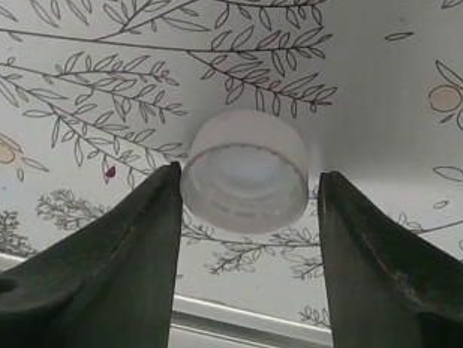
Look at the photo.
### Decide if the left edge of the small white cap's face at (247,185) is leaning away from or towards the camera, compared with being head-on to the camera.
away from the camera

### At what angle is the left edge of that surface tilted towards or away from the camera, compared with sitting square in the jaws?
7 degrees away from the camera

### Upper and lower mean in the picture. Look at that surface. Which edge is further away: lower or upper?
the lower edge

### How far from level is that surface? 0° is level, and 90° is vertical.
21 degrees

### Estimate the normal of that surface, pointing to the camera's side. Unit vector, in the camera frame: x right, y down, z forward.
(-0.17, 0.37, -0.92)

